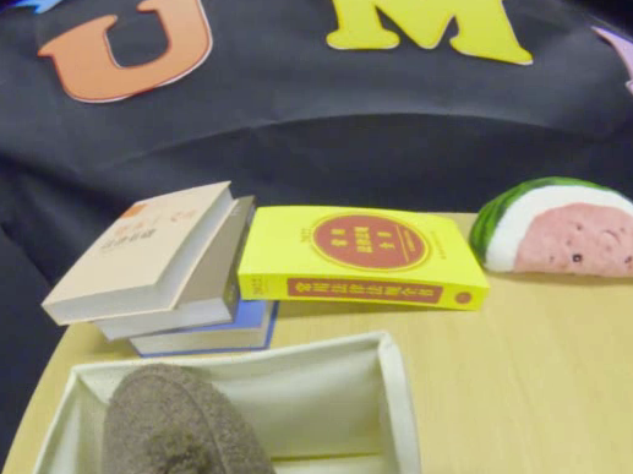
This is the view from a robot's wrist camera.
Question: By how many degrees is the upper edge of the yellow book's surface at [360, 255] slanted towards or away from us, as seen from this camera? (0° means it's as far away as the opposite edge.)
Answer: Away by 56°

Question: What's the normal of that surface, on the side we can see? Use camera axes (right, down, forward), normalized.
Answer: x=0.02, y=-0.85, z=-0.52

